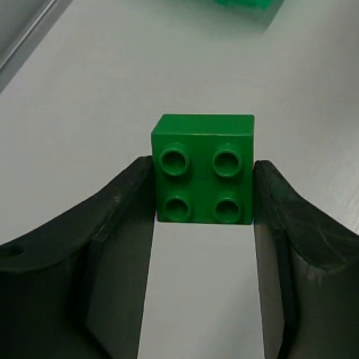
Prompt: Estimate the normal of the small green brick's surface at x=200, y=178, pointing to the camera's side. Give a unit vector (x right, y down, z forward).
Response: (-0.16, 0.43, -0.89)

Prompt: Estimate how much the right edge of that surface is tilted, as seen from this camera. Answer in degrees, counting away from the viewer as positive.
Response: -8

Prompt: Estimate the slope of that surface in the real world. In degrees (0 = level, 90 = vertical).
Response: 41 degrees

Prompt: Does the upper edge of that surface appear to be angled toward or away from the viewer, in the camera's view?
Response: toward the viewer

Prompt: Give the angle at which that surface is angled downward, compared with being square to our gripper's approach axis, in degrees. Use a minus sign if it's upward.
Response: -33

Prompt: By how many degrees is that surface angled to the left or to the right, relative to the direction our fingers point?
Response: to the left by 5 degrees

